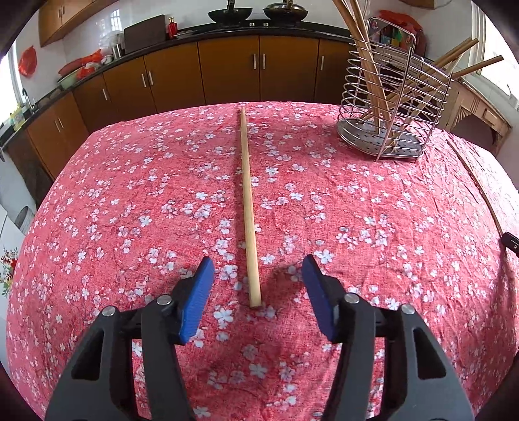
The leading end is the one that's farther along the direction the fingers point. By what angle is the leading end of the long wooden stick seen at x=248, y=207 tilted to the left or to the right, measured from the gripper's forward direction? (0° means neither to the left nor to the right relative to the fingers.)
Left by 6°
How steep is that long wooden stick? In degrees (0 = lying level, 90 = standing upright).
0°
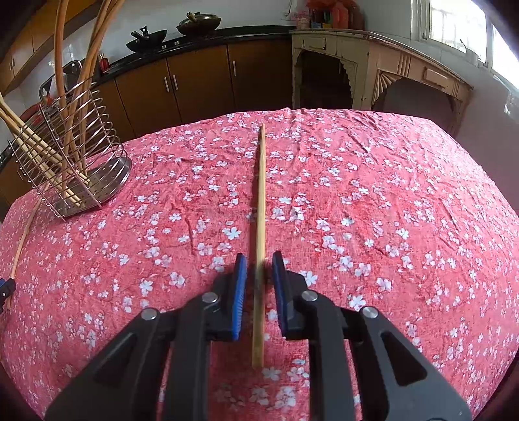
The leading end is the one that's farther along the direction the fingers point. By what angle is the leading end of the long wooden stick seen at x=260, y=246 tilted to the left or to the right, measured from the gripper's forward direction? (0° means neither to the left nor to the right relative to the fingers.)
Right by 2°
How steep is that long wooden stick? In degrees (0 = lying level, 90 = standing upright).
0°
